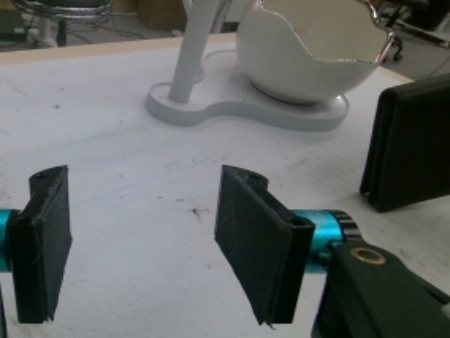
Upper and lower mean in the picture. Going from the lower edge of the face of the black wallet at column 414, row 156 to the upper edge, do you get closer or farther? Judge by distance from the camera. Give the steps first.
Normal (right, down, forward): (0.32, 0.32, -0.89)
Result: Closer.
